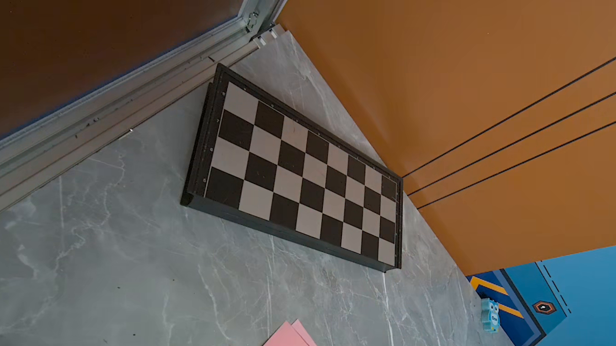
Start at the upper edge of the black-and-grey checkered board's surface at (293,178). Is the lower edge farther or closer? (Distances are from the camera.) Closer.
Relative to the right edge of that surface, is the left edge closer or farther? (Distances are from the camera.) Closer.
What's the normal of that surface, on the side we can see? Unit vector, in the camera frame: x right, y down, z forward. x=0.52, y=-0.39, z=-0.76
